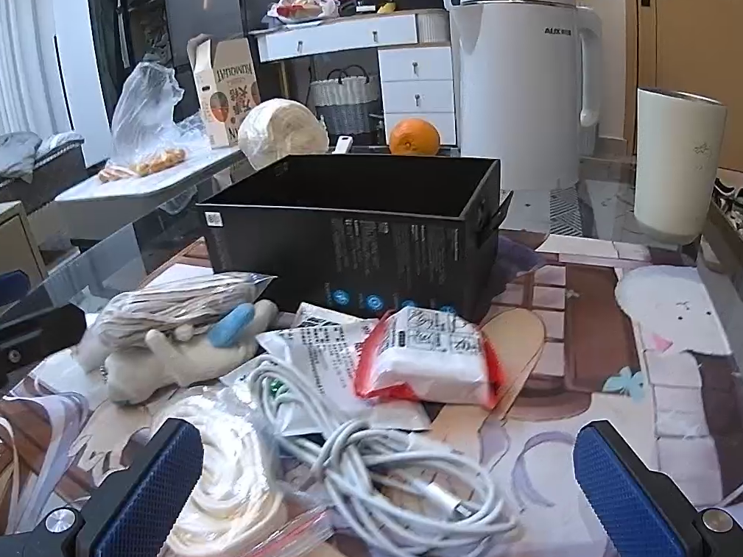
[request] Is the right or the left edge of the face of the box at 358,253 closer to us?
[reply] Right.
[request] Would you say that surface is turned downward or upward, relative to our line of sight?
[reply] Down.
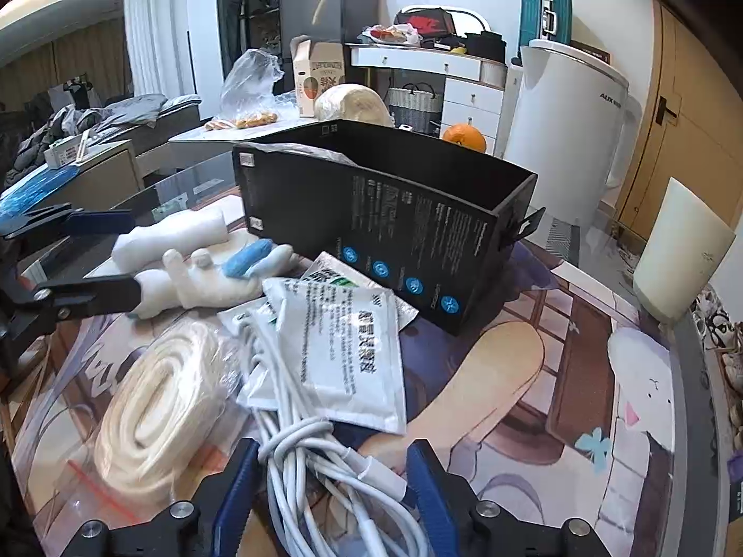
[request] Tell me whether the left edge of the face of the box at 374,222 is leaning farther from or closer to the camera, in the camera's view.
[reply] Farther.
